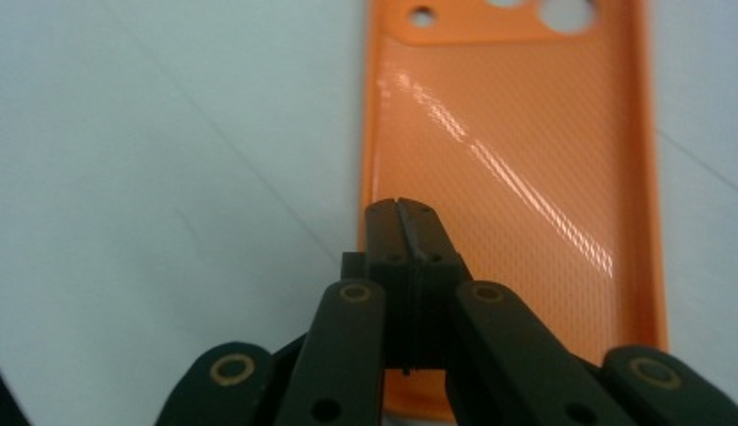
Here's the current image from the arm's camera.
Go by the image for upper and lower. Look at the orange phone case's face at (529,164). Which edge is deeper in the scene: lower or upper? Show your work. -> Normal (right, down, forward): [-0.15, -0.14, -0.98]
Result: Upper.
